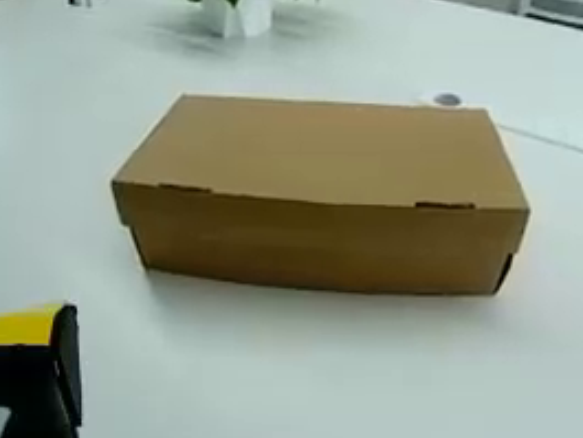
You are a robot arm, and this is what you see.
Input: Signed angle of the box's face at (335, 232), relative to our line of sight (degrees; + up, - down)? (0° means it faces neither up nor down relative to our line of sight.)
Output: -45
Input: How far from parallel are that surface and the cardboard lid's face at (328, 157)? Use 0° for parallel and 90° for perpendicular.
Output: 87 degrees.
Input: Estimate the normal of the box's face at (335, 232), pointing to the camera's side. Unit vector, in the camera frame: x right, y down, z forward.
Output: (-0.16, 0.68, -0.72)
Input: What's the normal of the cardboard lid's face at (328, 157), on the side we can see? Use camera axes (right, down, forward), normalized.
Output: (-0.04, -0.77, -0.64)
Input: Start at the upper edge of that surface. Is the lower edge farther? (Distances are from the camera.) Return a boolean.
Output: False
